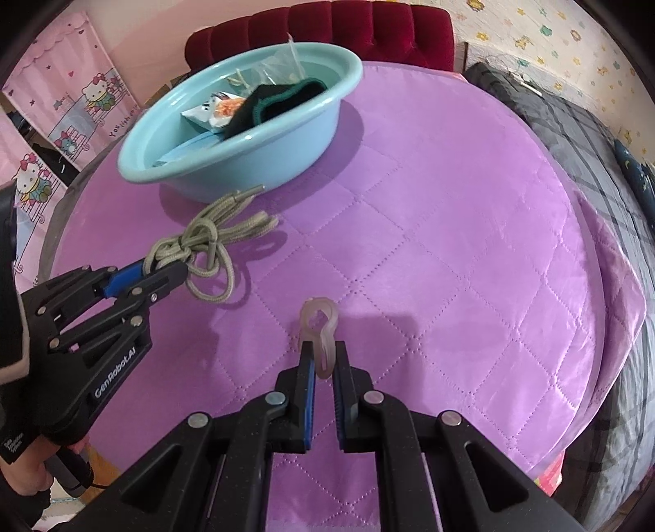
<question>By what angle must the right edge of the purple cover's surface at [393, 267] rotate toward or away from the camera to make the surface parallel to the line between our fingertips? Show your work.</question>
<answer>Normal (right, down, forward): x=-0.15, y=-0.41, z=-0.90
Line between the fingertips: x=1.00, y=0.00, z=0.02
Result: turn it away from the camera by 10 degrees</answer>
